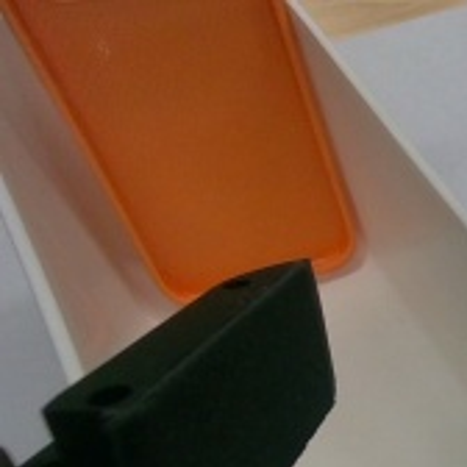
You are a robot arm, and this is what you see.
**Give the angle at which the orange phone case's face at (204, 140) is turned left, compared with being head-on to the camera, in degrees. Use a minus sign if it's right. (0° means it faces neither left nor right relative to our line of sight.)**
3

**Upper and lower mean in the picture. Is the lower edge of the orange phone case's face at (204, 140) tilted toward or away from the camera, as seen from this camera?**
away

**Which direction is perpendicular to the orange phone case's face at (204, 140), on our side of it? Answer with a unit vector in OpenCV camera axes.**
[-0.02, 0.30, -0.95]

